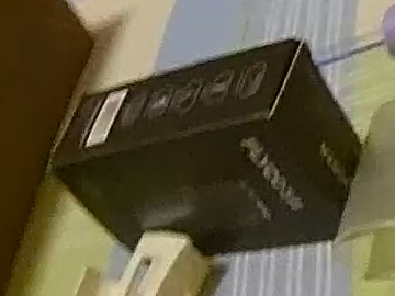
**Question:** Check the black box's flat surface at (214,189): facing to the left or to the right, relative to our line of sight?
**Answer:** to the left

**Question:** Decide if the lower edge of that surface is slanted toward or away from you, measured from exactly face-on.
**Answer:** away from me

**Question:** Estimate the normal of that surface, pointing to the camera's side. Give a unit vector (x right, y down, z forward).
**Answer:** x=-0.29, y=0.74, z=-0.61

